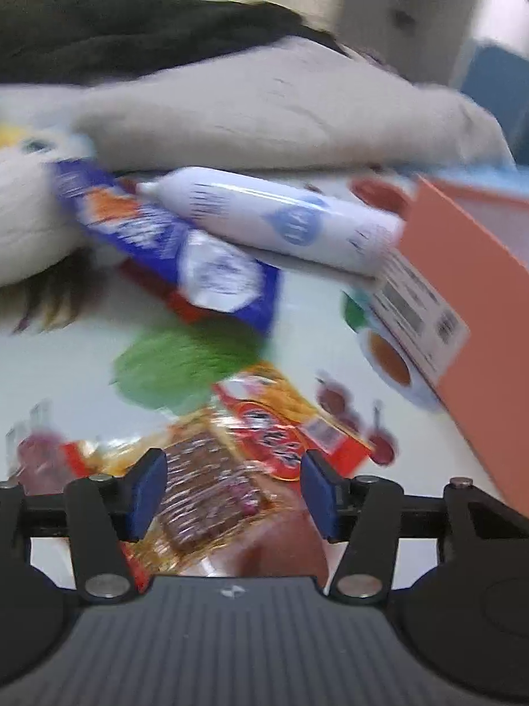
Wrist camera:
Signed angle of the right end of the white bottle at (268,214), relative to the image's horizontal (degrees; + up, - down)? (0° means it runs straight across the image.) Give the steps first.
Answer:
Ends: right (394,255); left (138,183)
Result: -16
